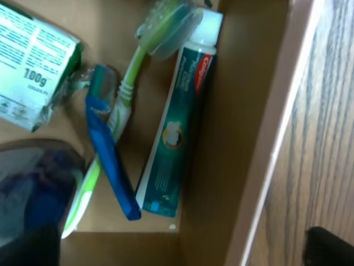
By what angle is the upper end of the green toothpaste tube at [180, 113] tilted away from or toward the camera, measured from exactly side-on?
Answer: 23° toward
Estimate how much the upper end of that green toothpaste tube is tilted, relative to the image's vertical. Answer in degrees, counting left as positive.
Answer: -16
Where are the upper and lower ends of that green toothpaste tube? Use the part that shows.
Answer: [209, 10] and [152, 212]
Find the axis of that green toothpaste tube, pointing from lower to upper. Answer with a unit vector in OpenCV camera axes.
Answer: [0.25, -0.88, -0.41]
